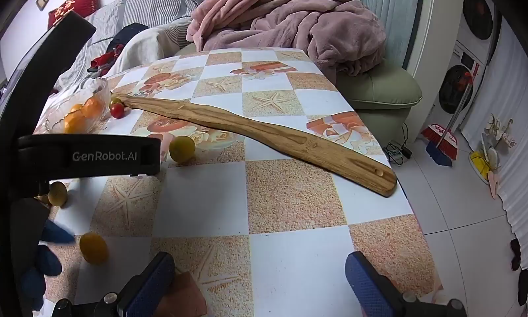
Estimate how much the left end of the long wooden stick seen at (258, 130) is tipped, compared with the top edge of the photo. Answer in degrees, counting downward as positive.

-17

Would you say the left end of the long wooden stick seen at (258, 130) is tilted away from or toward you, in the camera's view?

away from me

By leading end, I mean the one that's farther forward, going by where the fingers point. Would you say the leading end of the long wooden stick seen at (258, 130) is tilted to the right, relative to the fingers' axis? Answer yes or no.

no

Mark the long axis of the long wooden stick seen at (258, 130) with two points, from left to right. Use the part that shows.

(113, 98) and (396, 185)

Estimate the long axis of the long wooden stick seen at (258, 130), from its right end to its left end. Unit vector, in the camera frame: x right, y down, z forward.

[-0.88, -0.33, 0.33]

